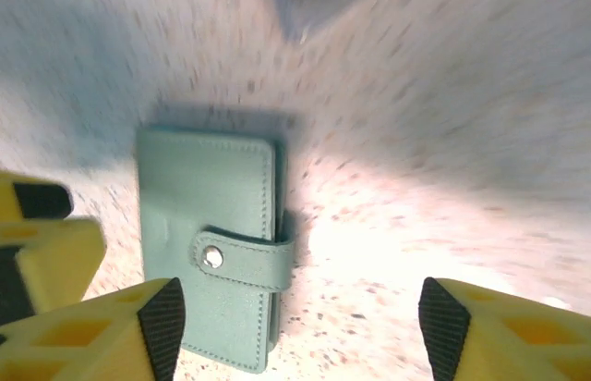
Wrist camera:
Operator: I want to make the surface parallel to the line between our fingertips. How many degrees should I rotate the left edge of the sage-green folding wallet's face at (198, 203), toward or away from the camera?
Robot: turn it 23° toward the camera
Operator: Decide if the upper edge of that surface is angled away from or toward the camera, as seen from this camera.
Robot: toward the camera
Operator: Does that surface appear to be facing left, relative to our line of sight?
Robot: yes
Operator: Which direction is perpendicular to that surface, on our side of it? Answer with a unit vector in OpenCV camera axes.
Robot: [-0.41, 0.18, -0.90]
